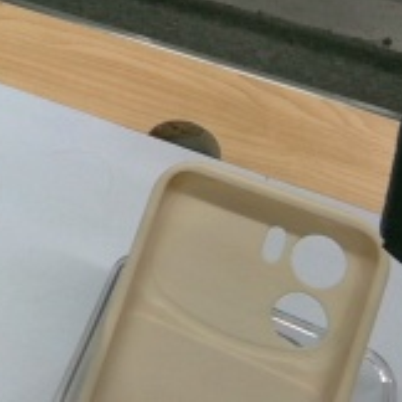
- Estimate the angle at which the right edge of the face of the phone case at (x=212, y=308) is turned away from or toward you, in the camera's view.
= 5 deg away from me
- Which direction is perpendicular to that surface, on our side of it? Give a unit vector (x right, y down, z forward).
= x=0.07, y=-0.02, z=-1.00
